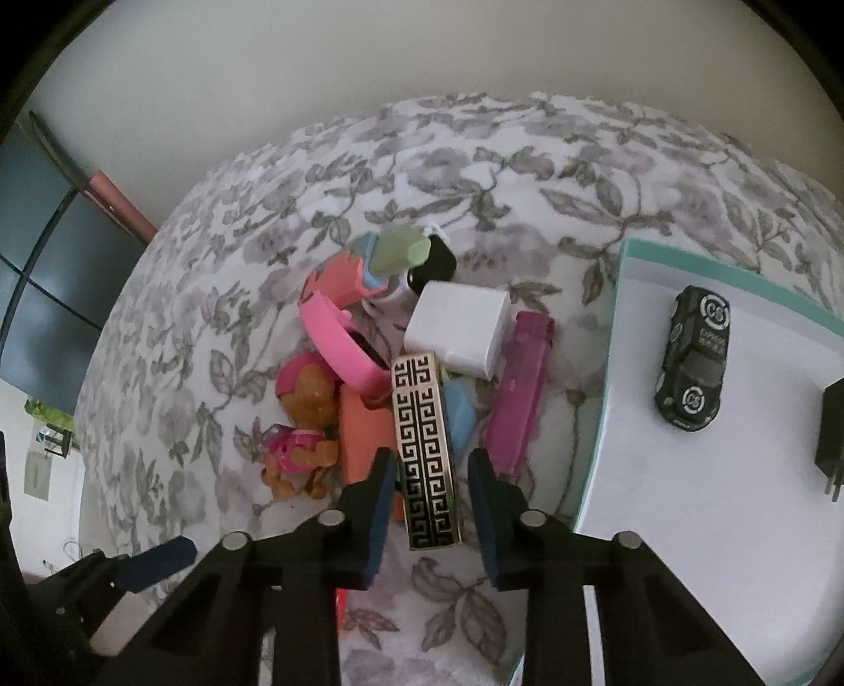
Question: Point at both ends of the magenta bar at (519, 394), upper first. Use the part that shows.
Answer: (534, 311) and (499, 477)

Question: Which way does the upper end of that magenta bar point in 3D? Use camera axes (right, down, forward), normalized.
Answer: x=0.28, y=-0.90, z=0.35

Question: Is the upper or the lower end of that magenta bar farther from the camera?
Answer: upper

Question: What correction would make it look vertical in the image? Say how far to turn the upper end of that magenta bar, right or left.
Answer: turn it 12 degrees left

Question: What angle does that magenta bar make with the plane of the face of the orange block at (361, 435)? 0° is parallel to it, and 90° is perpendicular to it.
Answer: 1 degree

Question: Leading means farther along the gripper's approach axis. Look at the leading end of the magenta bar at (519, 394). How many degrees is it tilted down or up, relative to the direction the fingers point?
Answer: 59 degrees up

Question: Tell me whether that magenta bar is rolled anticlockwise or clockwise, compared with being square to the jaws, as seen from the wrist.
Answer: clockwise

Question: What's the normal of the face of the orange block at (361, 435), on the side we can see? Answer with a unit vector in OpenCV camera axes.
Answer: x=-0.23, y=-0.43, z=-0.88

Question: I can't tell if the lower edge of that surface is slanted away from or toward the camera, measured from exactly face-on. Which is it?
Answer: toward

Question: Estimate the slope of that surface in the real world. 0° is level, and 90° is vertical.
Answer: 5 degrees

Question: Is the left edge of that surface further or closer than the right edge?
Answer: further

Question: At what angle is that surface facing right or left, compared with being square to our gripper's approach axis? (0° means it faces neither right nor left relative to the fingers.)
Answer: 15 degrees left

